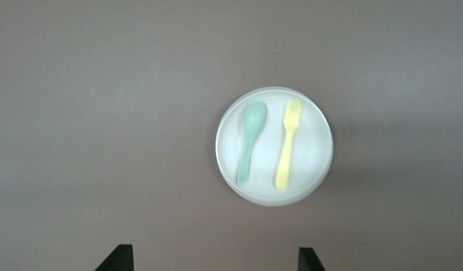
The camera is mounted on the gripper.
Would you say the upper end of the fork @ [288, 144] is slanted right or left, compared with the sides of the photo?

right

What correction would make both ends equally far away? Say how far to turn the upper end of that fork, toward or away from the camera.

turn it away from the camera by 6 deg

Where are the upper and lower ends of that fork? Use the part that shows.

[296, 97] and [280, 190]

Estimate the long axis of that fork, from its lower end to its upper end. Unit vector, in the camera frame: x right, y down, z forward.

x=0.13, y=-0.99, z=-0.09

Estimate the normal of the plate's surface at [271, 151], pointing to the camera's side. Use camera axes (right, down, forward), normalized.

x=-0.07, y=0.07, z=-0.99

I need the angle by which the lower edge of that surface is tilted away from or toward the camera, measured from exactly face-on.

away by 7 deg

